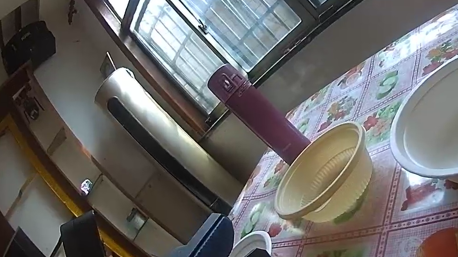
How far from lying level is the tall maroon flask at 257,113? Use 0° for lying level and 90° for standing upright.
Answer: 87°
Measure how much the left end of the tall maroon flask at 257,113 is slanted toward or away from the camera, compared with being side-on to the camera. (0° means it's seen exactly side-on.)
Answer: 6° toward
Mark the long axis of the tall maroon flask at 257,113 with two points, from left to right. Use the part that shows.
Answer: 213,73 and 301,152
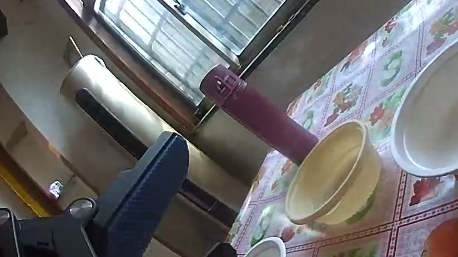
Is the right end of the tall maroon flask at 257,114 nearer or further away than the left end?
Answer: Further away
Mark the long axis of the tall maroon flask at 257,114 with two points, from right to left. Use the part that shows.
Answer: 308,153 and 207,73
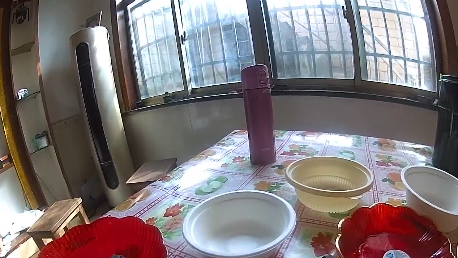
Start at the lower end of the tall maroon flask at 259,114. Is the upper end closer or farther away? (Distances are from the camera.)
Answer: Closer
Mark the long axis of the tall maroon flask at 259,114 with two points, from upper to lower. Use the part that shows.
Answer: 252,65 and 264,164
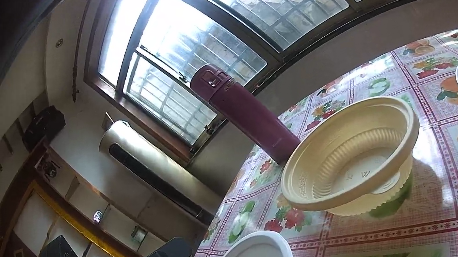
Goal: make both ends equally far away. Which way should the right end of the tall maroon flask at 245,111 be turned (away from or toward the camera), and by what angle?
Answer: Turn it 5° toward the camera
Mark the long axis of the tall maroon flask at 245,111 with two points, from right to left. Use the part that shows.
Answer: 291,155 and 197,71
